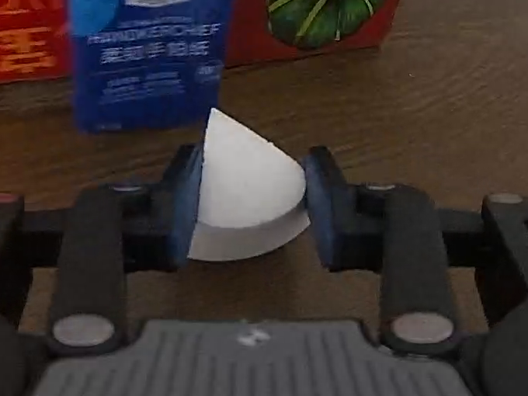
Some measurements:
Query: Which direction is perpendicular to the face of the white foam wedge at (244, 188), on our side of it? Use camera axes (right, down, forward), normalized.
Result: [0.11, -0.31, -0.95]
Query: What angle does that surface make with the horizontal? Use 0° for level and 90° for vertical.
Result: 20°
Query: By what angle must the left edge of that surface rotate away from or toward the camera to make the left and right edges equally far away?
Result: turn it away from the camera by 5°
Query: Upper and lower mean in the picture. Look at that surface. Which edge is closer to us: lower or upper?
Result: lower
